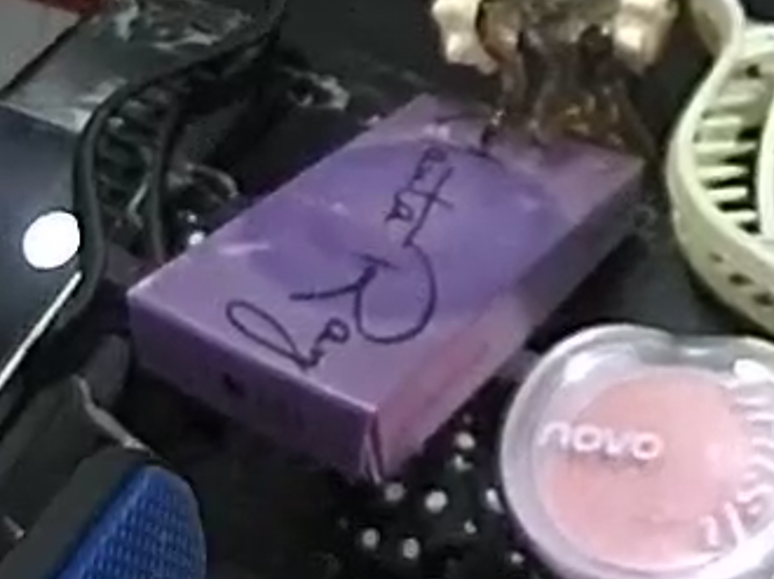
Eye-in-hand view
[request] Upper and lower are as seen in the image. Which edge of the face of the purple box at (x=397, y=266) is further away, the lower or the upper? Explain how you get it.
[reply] Normal (right, down, forward): [0.00, -0.81, -0.59]
Result: upper
